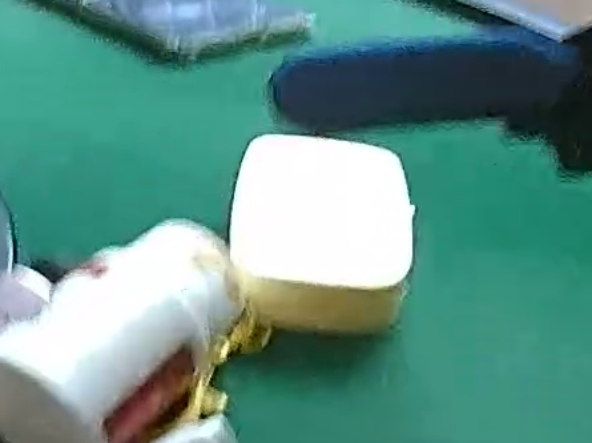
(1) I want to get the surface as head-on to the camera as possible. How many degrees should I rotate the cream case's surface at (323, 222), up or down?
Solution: Turn it down by 52°.
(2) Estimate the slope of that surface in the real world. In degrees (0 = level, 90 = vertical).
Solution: 5°.
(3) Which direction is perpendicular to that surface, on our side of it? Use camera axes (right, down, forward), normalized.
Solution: x=0.08, y=-0.78, z=-0.62
